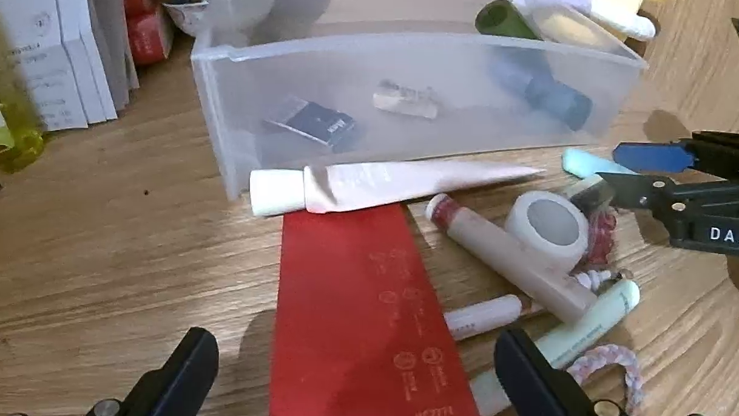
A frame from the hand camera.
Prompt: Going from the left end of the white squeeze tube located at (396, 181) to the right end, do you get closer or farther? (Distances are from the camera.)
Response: Farther.

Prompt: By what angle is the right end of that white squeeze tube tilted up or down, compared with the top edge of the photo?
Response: Up by 6 degrees.

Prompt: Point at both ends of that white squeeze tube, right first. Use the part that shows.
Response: (541, 168) and (250, 200)

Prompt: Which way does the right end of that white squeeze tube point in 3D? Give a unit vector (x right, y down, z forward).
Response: x=0.96, y=-0.13, z=0.25

